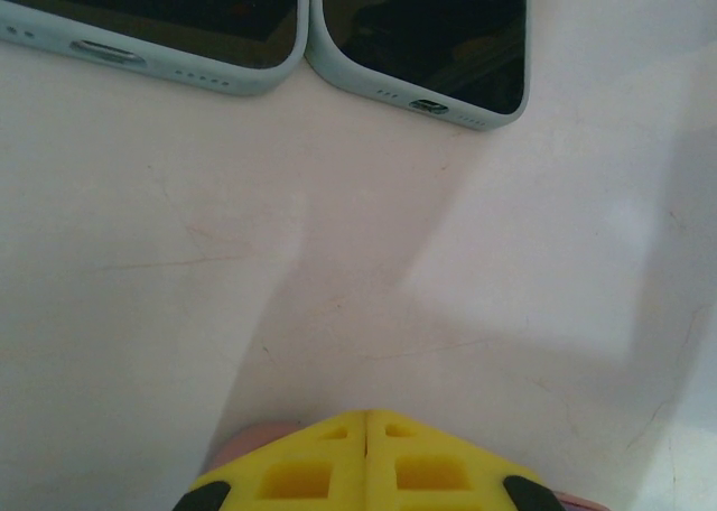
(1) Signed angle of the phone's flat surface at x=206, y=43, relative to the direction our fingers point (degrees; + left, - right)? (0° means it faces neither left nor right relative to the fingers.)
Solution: -35
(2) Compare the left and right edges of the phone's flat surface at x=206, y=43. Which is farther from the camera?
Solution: The right edge
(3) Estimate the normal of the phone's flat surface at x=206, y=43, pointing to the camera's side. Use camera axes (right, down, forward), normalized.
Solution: (0.52, -0.06, -0.86)
